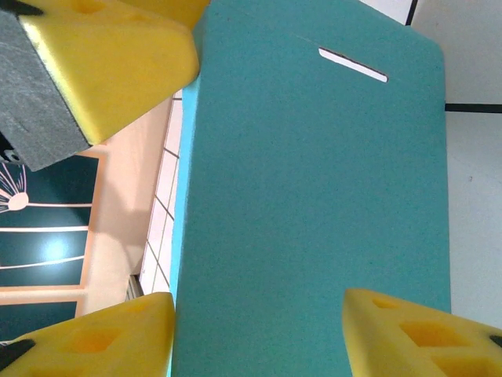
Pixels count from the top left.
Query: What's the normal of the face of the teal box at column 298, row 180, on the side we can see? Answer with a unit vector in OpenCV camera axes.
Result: (0.48, -0.10, -0.87)
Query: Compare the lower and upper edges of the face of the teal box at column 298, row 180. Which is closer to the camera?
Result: Lower.
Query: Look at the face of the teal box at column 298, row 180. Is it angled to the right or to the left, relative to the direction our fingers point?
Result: Right.
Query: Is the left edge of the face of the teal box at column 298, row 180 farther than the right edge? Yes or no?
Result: No.
